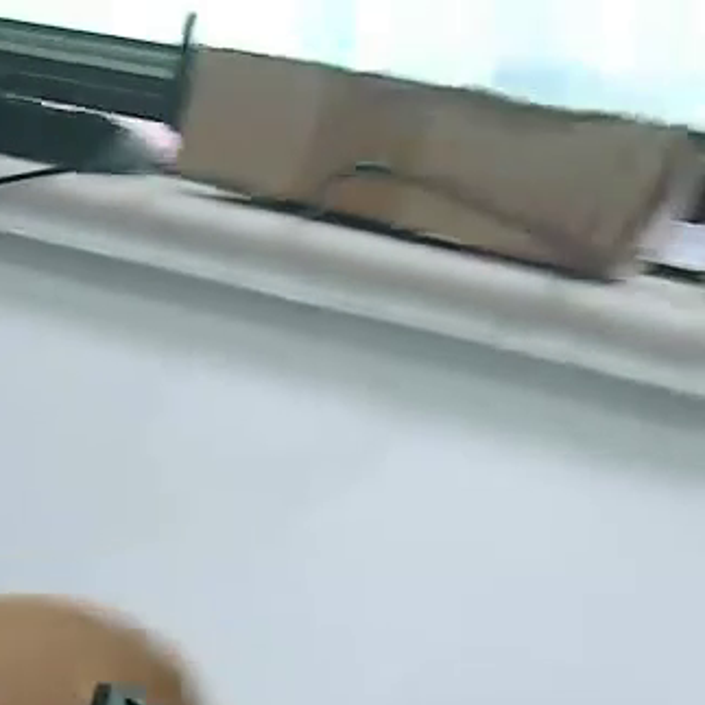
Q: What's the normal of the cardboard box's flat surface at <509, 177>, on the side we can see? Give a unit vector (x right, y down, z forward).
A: (-0.36, 0.07, -0.93)
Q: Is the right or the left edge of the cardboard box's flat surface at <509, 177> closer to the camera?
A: right
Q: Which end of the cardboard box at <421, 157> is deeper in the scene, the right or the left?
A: left
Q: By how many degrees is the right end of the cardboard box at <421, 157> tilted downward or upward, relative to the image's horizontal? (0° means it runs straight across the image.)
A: 14 degrees down
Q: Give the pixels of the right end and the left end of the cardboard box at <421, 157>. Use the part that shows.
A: <682, 225> and <186, 97>
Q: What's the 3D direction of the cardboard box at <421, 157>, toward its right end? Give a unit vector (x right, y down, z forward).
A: (0.89, 0.36, -0.28)
